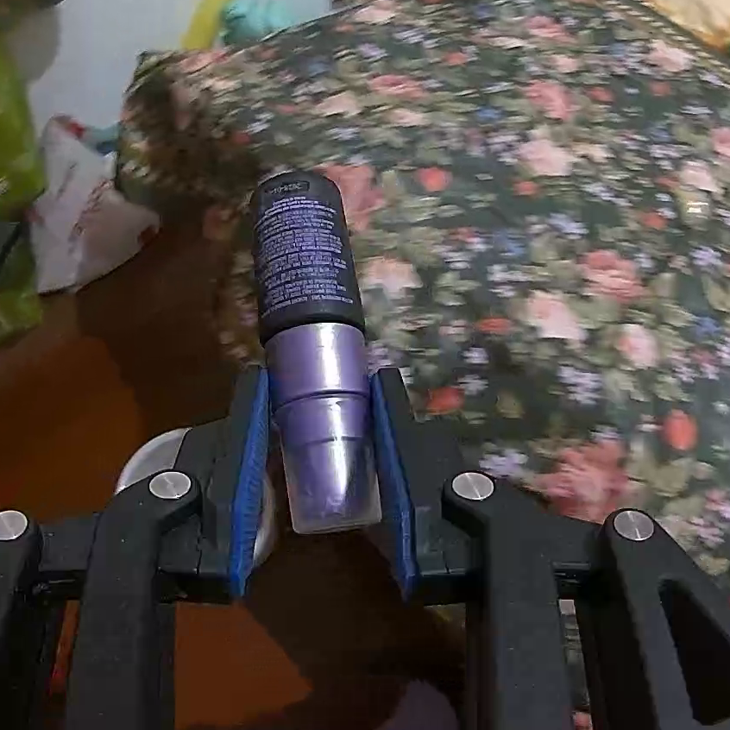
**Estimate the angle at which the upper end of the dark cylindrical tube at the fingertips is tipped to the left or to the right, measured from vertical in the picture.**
left by 7 degrees

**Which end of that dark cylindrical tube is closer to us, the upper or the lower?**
lower

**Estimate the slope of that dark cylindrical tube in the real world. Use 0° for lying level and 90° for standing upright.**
8 degrees

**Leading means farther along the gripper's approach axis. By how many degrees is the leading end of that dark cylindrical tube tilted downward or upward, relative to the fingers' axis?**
up by 44 degrees

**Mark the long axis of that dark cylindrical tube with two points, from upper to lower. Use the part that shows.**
(293, 171) and (340, 530)

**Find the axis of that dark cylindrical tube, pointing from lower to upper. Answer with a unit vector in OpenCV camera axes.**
[-0.16, -0.94, 0.31]

